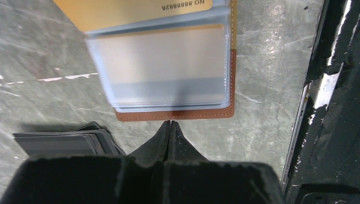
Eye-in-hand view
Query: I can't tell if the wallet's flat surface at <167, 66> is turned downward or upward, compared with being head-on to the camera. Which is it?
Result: Down.
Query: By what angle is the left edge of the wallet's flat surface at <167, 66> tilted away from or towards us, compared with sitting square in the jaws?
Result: 6° away.
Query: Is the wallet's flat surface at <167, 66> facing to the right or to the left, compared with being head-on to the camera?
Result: Left.
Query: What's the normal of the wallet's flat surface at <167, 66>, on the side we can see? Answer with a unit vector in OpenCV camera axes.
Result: [-0.10, 0.51, -0.85]
